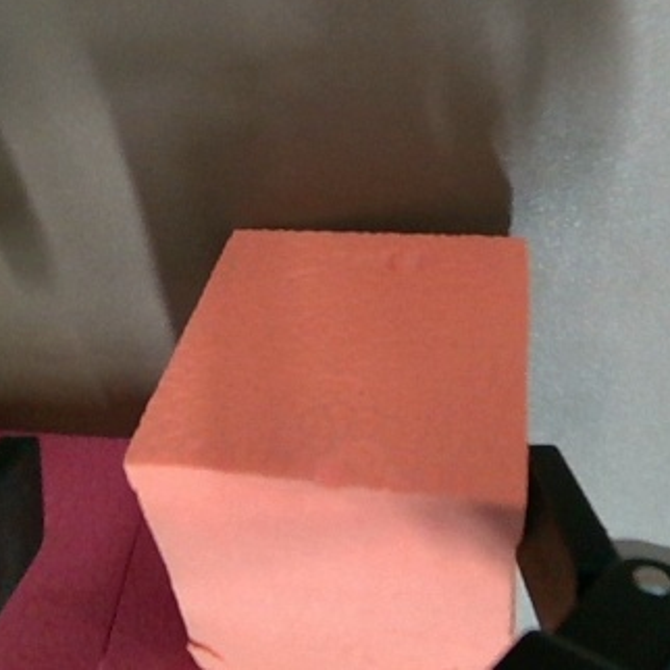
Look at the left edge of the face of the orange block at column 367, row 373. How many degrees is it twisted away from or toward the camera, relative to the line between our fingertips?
3 degrees away from the camera
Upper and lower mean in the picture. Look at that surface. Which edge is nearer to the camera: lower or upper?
the lower edge
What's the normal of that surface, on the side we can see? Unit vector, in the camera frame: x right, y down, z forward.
[-0.07, -0.67, -0.74]
